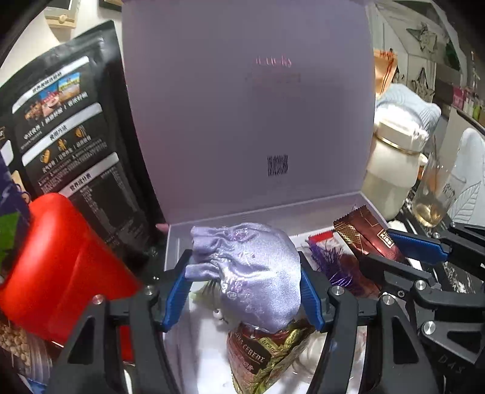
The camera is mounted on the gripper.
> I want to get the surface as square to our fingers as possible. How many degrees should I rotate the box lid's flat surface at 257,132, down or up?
turn it up by 19°
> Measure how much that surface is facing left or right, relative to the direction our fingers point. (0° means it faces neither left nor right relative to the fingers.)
right by 9°
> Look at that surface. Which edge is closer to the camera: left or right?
left
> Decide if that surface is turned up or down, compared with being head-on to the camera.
down
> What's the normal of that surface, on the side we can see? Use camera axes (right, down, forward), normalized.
x=0.15, y=0.53, z=-0.83
